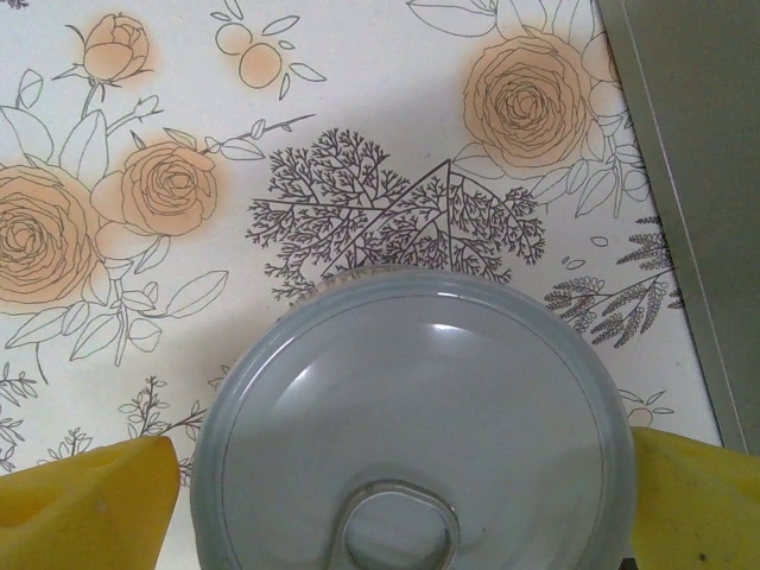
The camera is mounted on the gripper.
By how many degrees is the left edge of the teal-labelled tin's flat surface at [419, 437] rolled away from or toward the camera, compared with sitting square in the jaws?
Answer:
toward by 1°
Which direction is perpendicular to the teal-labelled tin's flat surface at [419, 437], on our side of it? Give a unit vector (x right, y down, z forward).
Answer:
x=0.01, y=0.04, z=-1.00
